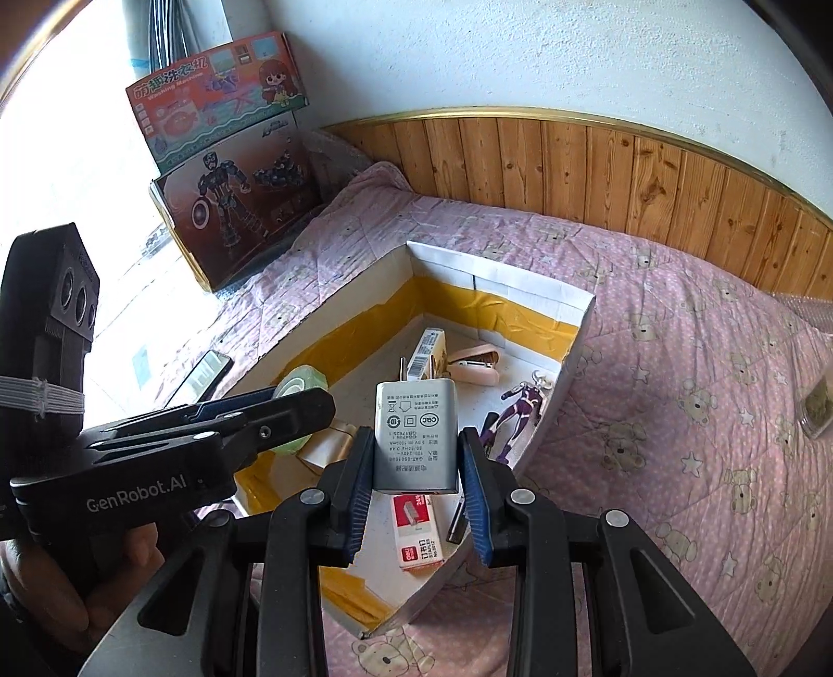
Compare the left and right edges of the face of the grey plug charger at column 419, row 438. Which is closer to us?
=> right
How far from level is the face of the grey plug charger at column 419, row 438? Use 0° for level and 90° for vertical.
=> 14°
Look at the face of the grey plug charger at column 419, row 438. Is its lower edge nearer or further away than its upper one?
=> nearer
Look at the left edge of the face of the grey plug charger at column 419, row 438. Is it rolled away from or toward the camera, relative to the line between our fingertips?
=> away
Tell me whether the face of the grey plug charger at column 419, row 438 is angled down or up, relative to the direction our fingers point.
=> up
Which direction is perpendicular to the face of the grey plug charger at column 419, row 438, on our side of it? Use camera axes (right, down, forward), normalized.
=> (-0.21, -0.49, -0.85)
